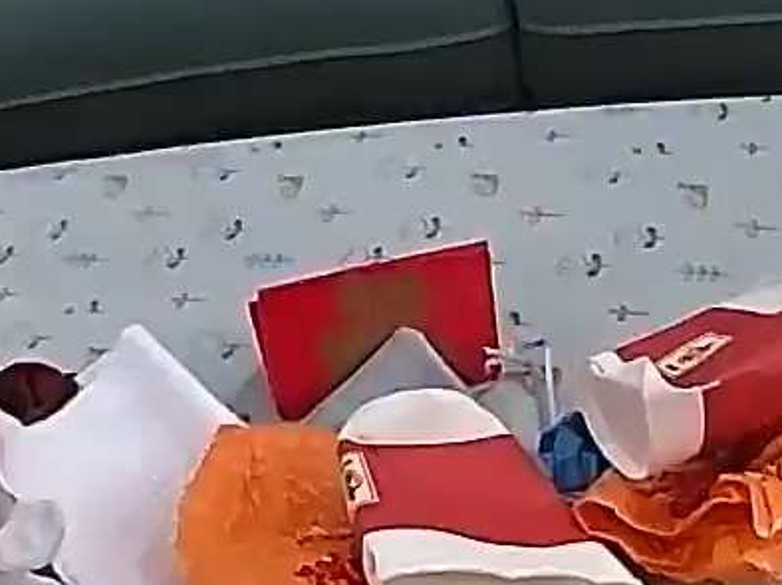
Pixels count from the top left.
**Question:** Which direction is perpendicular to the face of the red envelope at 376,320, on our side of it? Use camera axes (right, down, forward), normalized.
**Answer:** [0.04, 0.19, -0.98]

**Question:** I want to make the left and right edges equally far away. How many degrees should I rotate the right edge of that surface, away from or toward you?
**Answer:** Turn it 1° toward me

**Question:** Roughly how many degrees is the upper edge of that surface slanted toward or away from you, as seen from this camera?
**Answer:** 12° toward me

